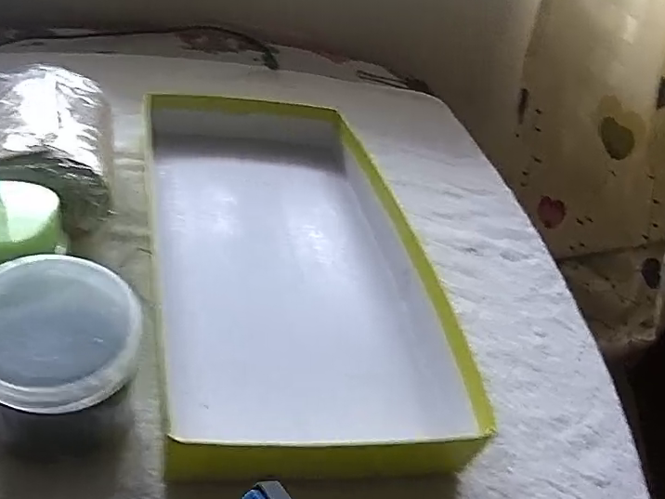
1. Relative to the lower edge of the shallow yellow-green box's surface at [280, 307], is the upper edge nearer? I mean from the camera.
no
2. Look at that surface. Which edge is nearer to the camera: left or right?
the left edge
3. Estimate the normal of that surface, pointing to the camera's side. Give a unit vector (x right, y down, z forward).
(0.27, -0.74, -0.61)
